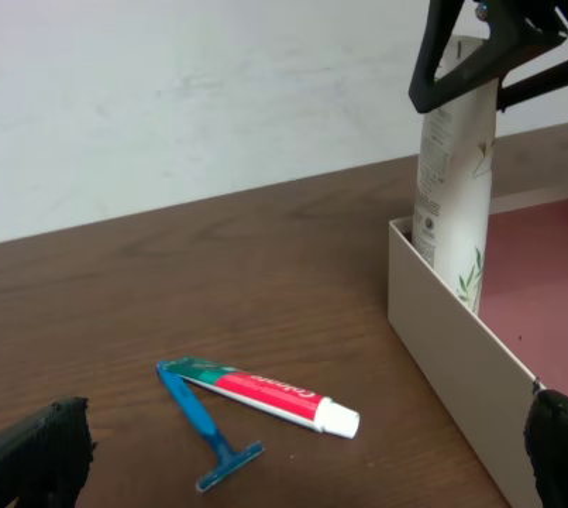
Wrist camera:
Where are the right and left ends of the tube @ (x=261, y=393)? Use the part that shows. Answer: (x=358, y=426) and (x=166, y=361)
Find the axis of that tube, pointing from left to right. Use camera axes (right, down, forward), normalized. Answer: (0.87, 0.16, -0.47)
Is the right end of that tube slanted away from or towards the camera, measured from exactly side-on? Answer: Towards the camera
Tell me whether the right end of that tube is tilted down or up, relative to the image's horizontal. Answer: Down
